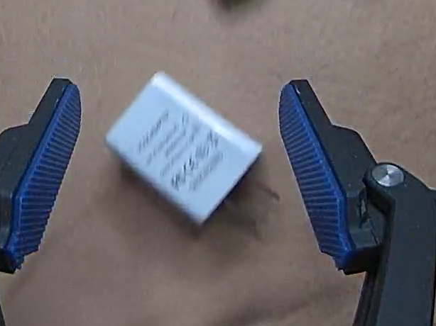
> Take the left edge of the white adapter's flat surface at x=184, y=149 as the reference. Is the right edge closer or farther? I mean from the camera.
closer
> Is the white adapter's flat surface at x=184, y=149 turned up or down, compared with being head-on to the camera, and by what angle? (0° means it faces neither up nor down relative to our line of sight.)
1 deg down
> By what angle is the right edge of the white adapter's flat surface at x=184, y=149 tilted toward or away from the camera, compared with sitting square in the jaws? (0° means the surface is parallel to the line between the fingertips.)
13 deg toward
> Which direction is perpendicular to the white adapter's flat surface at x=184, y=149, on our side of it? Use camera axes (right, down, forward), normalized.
x=-0.13, y=0.06, z=-0.99
